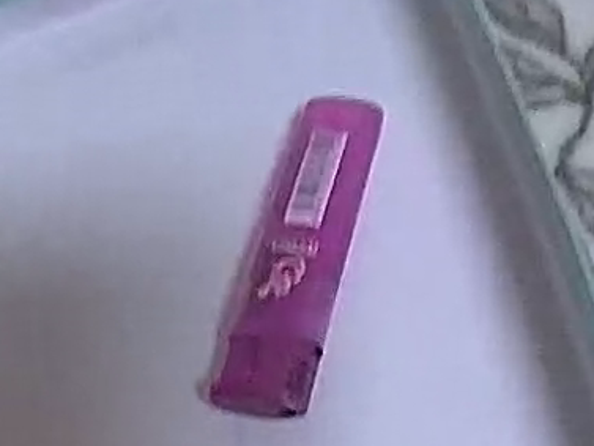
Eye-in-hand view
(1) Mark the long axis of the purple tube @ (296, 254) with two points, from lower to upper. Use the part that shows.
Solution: (251, 416) and (343, 93)
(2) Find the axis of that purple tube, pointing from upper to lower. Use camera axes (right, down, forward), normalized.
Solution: x=-0.23, y=0.83, z=-0.51
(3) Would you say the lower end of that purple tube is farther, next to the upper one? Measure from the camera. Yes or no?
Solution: No.
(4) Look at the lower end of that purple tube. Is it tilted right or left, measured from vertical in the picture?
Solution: Left.
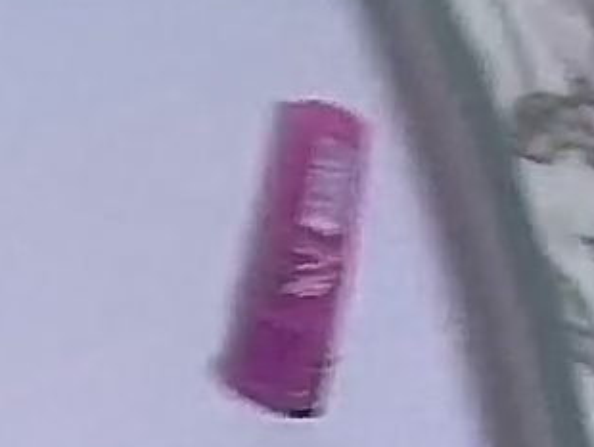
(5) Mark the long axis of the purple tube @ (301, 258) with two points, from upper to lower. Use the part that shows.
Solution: (325, 100) and (267, 414)
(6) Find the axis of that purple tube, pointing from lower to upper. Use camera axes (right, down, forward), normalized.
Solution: x=0.18, y=-0.80, z=0.58
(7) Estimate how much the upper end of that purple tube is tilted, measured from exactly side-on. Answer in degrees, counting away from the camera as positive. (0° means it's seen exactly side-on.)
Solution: 35
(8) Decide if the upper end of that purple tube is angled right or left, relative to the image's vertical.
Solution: Right.
